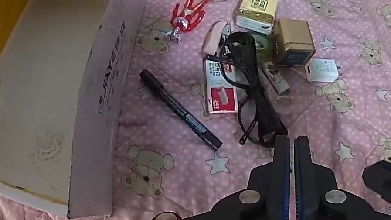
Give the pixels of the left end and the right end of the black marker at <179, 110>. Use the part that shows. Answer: <141, 71> and <220, 147>
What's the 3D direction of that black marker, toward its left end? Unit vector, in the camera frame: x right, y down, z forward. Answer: (-0.72, -0.65, 0.22)
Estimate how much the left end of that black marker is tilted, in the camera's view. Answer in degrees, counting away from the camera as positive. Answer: 16
